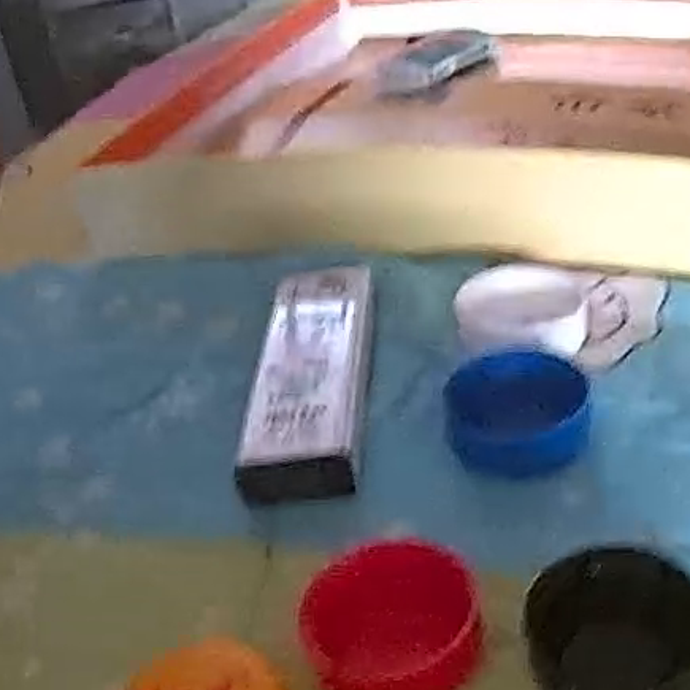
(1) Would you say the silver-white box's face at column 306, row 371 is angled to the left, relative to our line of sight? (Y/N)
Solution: Y
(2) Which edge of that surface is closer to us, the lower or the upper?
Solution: Lower
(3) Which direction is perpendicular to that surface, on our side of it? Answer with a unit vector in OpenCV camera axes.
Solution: x=-0.19, y=-0.83, z=-0.53
